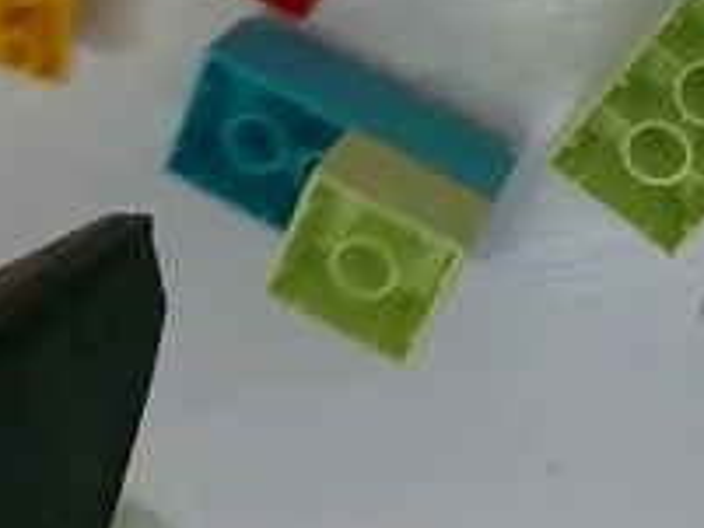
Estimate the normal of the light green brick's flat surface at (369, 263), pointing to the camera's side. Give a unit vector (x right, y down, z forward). [-0.33, 0.42, -0.84]
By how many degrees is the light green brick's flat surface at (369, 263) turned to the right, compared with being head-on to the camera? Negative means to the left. -21
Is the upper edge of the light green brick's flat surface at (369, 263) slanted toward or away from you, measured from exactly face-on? Toward me.
